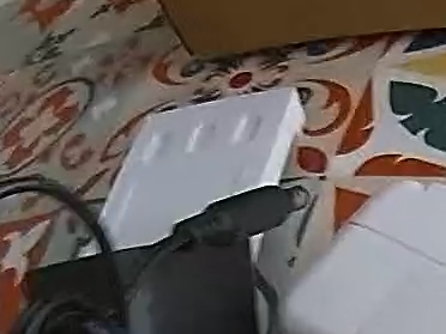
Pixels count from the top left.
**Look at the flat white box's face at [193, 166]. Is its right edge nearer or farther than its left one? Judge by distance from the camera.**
nearer

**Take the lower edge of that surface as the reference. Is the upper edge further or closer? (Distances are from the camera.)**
further

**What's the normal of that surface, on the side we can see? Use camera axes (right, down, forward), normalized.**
x=-0.38, y=-0.68, z=-0.62

